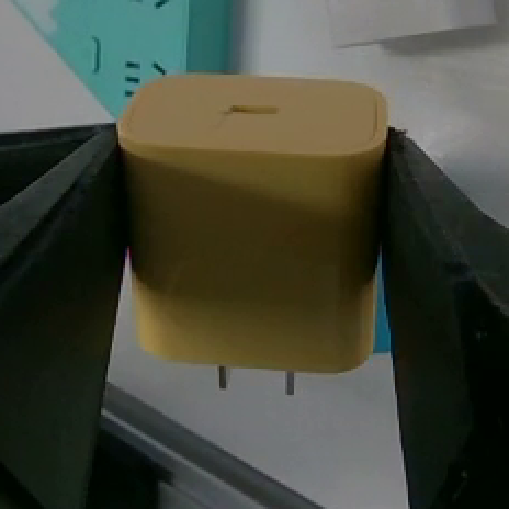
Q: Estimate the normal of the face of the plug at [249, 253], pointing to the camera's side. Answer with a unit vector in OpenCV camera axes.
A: (-0.14, 0.57, -0.81)
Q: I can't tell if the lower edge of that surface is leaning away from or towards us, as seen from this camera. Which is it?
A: away from us
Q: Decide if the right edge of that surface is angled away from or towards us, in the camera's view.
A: towards us
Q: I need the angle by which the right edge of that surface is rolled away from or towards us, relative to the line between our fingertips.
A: 6 deg towards us
